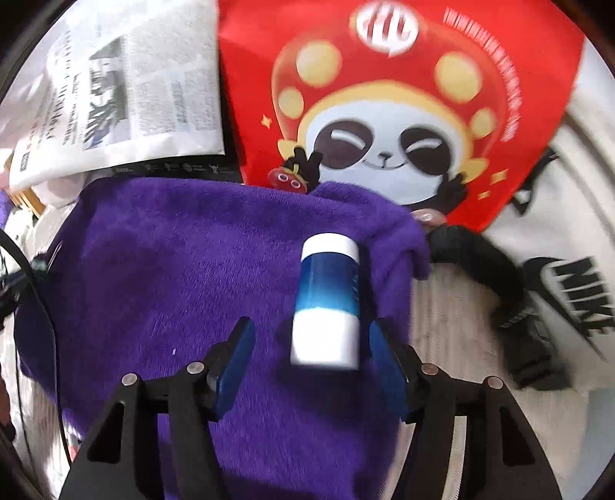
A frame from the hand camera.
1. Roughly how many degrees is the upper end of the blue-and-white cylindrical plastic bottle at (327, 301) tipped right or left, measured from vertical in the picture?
right by 4 degrees
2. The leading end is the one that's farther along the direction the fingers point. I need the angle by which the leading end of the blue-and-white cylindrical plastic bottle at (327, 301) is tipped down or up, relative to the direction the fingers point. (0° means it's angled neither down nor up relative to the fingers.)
up by 43 degrees
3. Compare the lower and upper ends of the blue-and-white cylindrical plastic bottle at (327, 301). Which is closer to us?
the lower end
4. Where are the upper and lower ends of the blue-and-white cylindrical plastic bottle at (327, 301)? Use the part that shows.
(332, 233) and (322, 368)
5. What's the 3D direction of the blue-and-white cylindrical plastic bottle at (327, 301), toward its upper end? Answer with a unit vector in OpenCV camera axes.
x=0.11, y=-0.82, z=0.57
